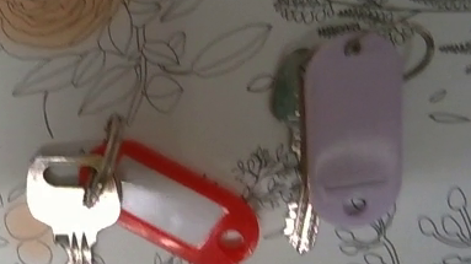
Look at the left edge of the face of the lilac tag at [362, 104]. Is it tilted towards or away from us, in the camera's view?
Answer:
towards us
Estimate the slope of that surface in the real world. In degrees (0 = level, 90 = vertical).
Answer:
4°
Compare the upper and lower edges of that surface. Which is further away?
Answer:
the lower edge
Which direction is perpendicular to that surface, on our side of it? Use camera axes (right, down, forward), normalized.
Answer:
[0.22, 0.30, -0.93]
